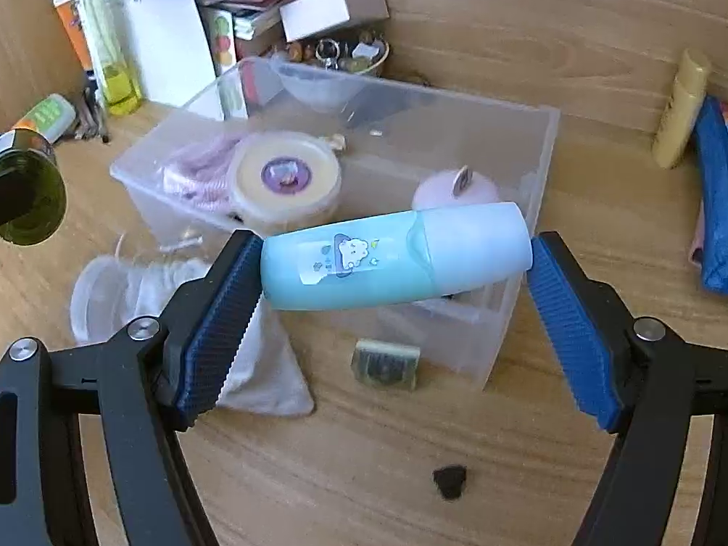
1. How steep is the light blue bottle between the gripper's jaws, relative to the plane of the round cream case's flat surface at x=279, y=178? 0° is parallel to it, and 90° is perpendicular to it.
10 degrees
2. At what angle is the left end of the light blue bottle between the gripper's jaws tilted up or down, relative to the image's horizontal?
10 degrees down
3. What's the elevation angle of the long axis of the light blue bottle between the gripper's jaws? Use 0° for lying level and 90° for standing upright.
1 degree
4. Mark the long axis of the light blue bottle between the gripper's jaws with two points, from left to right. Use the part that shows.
x=261, y=280 and x=530, y=233
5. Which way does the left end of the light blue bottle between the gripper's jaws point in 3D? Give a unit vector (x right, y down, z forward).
[-0.99, 0.17, 0.00]
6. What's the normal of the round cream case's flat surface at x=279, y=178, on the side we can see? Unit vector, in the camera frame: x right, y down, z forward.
[0.10, -0.47, -0.88]
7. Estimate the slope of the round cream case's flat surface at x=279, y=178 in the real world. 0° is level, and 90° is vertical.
12 degrees
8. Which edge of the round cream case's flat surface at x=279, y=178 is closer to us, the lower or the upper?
The lower edge
